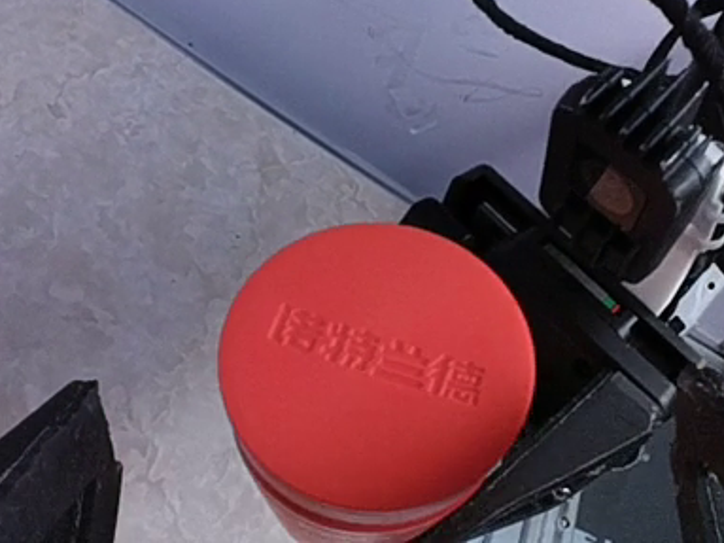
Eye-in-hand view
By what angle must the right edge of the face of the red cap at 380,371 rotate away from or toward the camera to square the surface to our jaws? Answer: Turn it 6° toward the camera
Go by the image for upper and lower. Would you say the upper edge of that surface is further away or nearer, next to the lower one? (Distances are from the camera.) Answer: Further away
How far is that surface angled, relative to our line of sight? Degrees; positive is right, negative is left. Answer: 5
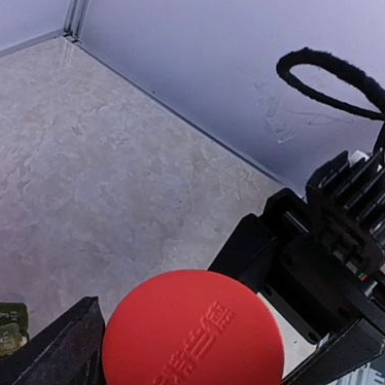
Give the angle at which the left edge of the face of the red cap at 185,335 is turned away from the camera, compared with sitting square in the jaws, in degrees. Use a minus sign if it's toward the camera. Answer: -15
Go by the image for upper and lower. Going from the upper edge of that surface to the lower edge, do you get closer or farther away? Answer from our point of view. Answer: Closer
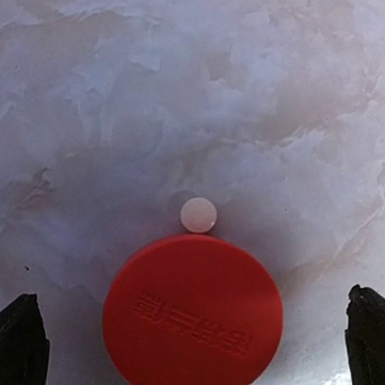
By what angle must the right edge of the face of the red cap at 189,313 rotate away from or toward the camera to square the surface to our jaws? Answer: Turn it 5° toward the camera
